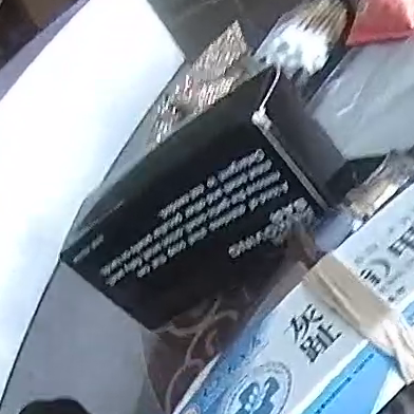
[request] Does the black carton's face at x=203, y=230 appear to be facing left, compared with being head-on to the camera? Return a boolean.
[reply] True
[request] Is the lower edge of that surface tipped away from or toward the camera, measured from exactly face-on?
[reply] Away.
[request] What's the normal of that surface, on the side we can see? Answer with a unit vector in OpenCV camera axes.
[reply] (-0.22, 0.64, -0.74)
